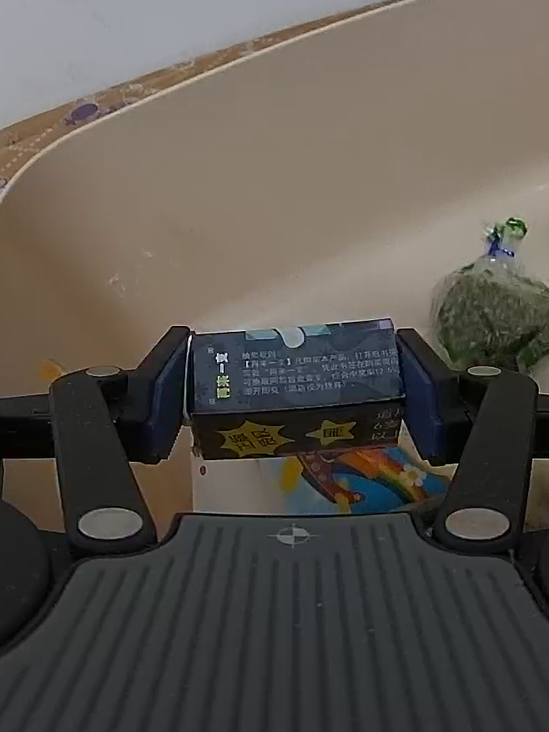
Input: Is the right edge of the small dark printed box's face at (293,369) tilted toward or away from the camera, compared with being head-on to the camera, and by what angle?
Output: 4° toward the camera.
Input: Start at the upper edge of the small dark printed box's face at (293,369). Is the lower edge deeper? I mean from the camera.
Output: No.
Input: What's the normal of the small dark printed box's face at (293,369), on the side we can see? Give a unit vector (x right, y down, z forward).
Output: x=-0.08, y=-0.47, z=-0.88
